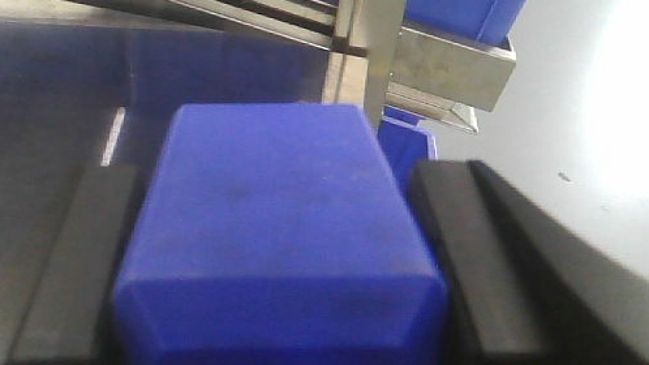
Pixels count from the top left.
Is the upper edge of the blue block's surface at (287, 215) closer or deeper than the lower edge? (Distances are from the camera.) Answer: deeper
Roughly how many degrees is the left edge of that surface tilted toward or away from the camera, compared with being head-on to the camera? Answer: 0 deg
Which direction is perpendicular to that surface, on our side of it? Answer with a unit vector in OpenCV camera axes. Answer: (0.02, -0.83, -0.55)
